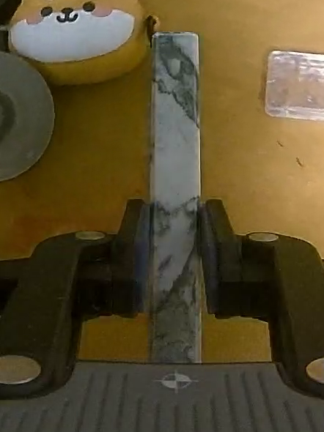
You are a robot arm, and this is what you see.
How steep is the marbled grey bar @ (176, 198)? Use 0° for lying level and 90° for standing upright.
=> 10 degrees
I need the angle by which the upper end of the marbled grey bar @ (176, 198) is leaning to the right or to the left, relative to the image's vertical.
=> 1 degree right
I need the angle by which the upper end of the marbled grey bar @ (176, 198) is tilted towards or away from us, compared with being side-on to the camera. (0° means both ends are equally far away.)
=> 7 degrees away
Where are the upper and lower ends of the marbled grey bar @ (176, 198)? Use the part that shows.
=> (180, 32) and (172, 363)
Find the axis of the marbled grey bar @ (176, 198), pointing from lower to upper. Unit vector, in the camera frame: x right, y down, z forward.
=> (0.03, -1.00, 0.08)
